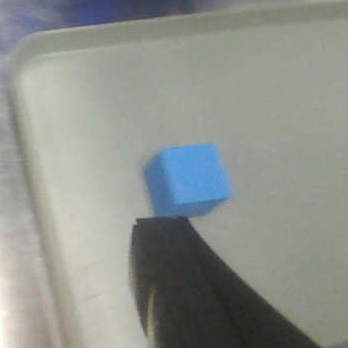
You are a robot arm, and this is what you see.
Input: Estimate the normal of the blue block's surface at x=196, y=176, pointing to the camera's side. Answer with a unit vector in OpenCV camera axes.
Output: [0.33, -0.36, -0.87]
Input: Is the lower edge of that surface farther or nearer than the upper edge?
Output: nearer
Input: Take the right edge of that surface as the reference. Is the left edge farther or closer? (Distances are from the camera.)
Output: closer
